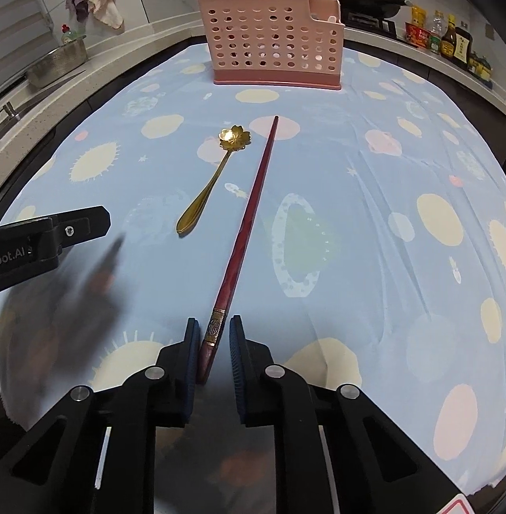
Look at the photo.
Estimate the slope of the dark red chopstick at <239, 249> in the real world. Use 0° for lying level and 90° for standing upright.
1°
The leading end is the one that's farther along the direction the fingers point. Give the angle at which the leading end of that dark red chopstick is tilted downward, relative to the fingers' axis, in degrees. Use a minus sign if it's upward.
-50
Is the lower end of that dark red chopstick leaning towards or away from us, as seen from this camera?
Towards us
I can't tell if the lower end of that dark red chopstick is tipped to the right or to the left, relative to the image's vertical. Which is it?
To the left
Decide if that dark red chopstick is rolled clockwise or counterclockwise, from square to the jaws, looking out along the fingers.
Clockwise
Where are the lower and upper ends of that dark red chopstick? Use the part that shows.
<197, 383> and <277, 116>
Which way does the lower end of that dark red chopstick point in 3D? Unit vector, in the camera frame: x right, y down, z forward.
(-0.23, 0.84, -0.49)
